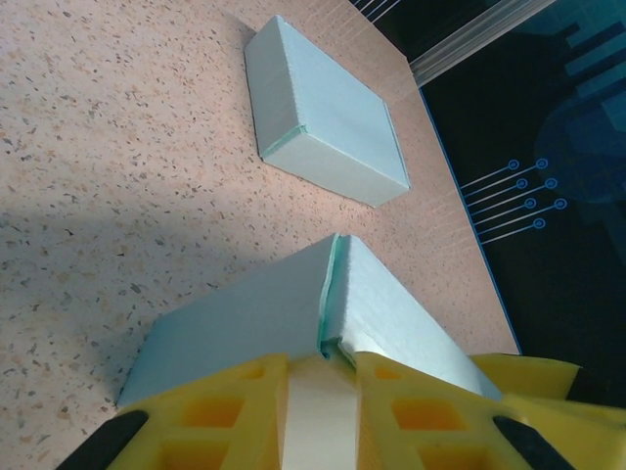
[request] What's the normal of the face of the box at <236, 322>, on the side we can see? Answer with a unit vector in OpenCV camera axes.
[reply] [-0.64, -0.61, -0.46]
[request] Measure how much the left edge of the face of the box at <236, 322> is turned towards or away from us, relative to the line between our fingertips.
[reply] 39 deg away
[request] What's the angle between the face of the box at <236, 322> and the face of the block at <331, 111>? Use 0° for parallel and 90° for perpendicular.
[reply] 90 deg
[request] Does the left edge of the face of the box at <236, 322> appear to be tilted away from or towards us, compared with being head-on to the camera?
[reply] away
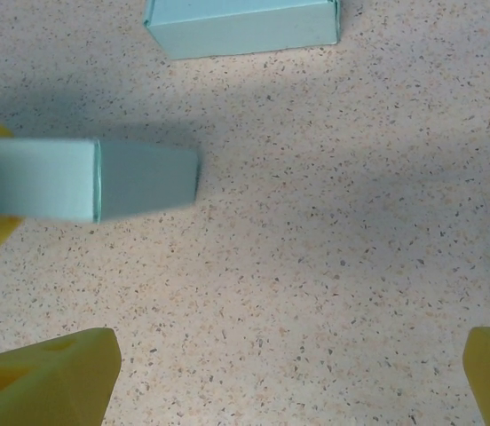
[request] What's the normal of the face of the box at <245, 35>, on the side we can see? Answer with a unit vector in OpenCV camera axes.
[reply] [-0.10, 0.96, -0.27]
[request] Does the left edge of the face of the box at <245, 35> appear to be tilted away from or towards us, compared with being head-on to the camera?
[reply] away
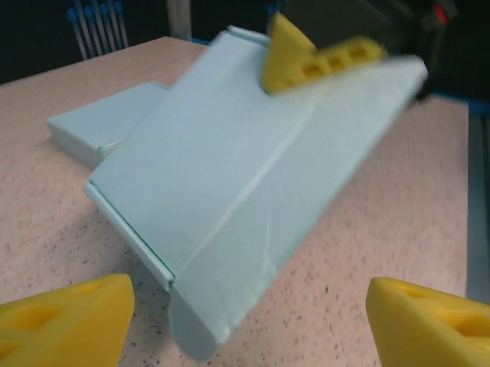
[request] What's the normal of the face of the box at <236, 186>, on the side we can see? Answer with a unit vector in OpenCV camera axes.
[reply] [-0.34, -0.45, -0.82]
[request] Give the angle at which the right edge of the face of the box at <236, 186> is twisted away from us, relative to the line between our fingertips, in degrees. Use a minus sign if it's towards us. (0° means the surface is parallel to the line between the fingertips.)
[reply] -19
